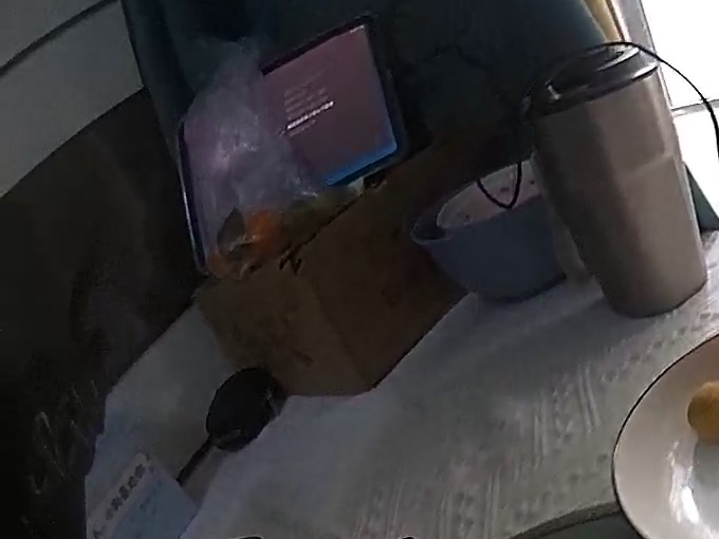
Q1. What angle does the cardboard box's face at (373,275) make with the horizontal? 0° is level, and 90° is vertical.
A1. 88°

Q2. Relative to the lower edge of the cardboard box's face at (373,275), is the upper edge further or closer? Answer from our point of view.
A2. further

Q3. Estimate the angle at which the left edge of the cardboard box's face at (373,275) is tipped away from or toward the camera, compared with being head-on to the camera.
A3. toward by 35°

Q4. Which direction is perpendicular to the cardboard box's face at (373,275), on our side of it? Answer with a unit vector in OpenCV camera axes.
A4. x=0.56, y=-0.12, z=-0.82

